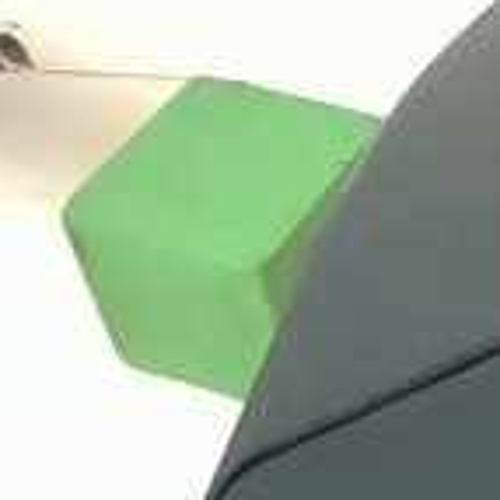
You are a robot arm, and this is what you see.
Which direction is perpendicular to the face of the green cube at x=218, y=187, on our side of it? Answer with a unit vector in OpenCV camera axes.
[-0.26, -0.65, -0.71]
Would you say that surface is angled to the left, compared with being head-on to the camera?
Yes.
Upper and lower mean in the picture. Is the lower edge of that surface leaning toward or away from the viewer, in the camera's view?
Toward.
